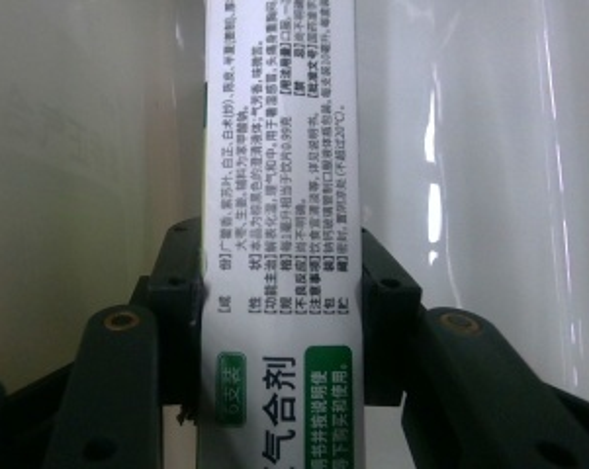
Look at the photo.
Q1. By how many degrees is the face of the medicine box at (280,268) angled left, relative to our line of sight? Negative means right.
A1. -4

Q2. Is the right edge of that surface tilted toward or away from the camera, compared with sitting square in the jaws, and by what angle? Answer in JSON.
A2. {"direction": "toward", "degrees": 4}

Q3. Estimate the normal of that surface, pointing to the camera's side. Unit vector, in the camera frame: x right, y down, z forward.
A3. x=0.10, y=-0.15, z=-0.98

